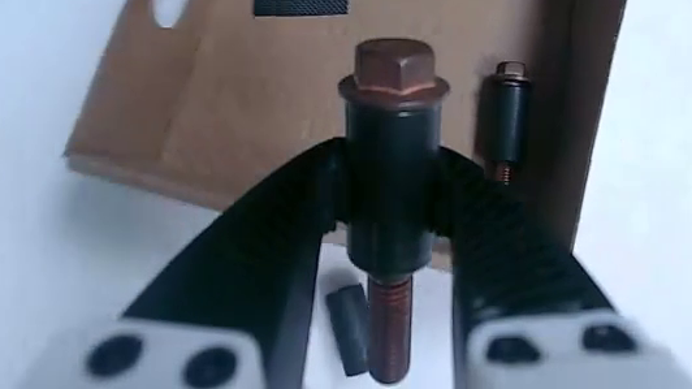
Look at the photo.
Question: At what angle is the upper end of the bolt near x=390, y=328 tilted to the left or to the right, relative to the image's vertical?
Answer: 1 degree to the right

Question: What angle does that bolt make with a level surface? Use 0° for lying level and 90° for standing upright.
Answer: 36 degrees

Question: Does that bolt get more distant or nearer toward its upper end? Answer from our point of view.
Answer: Nearer

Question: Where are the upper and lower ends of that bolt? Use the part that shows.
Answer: x=390, y=276 and x=389, y=384

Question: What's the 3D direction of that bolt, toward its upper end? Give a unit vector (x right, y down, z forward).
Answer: x=-0.03, y=-0.86, z=-0.51

